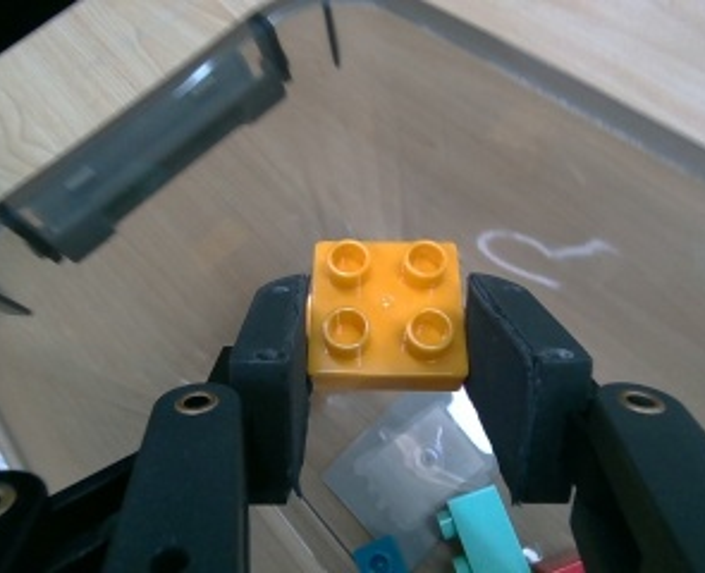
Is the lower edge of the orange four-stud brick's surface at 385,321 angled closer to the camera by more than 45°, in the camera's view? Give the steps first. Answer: Normal (right, down, forward): (0.00, -0.46, -0.89)
Result: Nope
